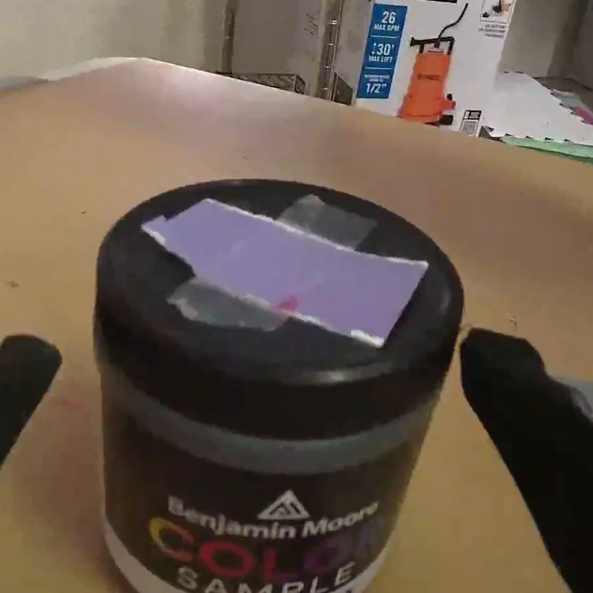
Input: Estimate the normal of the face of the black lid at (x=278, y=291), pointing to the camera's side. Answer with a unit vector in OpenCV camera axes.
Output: x=0.14, y=-0.80, z=-0.59
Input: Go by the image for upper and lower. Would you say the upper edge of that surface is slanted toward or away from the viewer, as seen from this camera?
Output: Away from the viewer.
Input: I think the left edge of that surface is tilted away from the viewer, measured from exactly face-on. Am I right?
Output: No.
